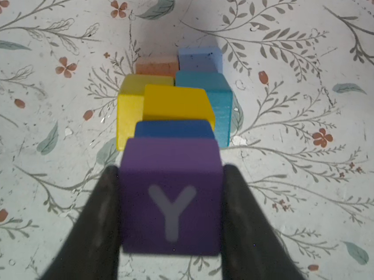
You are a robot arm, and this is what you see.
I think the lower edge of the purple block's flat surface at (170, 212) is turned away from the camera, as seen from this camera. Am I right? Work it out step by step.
Normal (right, down, forward): (0.02, 0.51, -0.86)
Result: yes
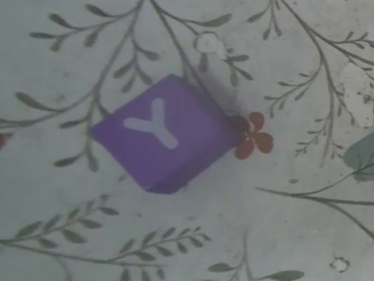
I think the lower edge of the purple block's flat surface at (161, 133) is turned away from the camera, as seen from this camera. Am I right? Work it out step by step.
Normal (right, down, forward): (-0.46, -0.18, -0.87)
Result: no
